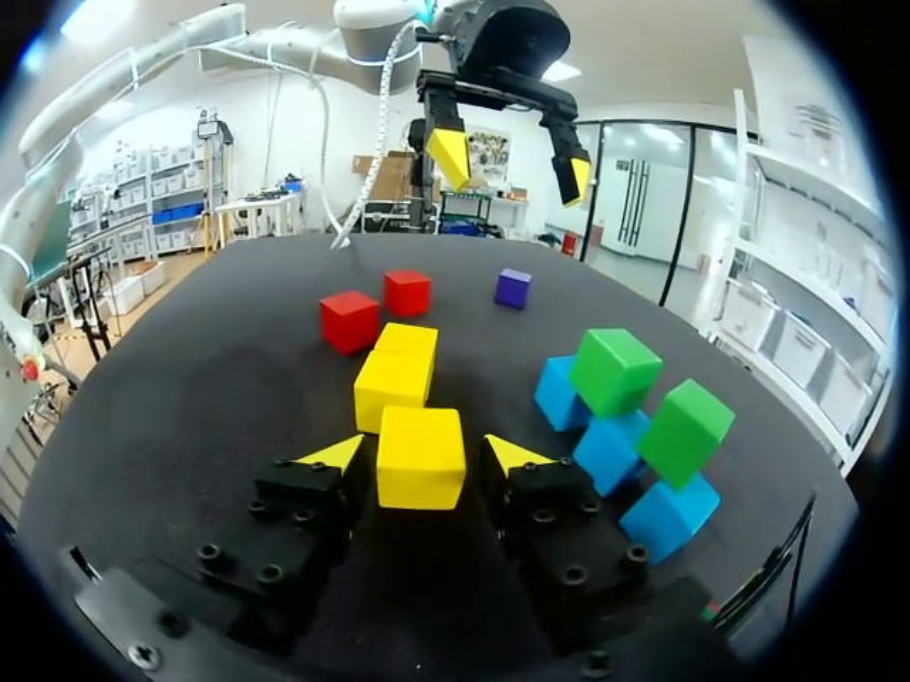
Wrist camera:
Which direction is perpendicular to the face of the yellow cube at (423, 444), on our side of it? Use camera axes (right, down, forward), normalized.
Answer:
[0.12, -0.85, -0.51]
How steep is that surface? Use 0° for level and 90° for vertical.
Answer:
1 deg
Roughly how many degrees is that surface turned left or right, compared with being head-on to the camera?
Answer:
right by 4 deg
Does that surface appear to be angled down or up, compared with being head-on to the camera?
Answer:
up
